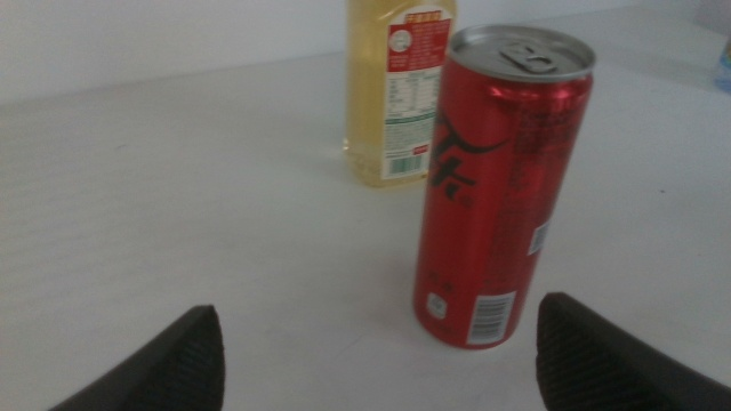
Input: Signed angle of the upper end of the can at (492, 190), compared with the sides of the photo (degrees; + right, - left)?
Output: 12
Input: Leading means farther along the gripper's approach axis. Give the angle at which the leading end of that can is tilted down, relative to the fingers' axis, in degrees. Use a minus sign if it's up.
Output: 73
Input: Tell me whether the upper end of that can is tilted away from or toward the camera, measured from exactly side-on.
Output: Toward
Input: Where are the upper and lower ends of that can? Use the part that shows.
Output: (527, 27) and (459, 347)
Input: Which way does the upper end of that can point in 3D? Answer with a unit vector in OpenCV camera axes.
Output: [0.02, -0.78, -0.62]
